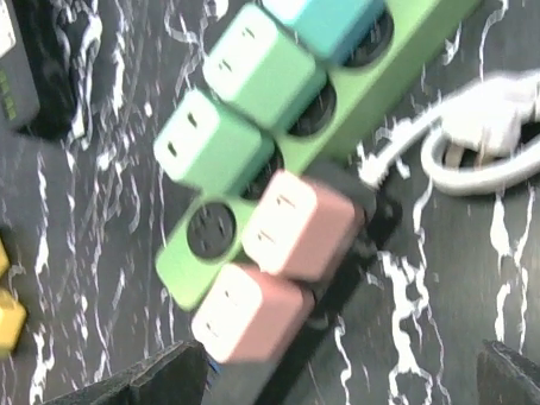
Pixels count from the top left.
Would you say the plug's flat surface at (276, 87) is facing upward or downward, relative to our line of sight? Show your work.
Normal (right, down, forward): [0.46, 0.60, -0.66]
Result: Down.
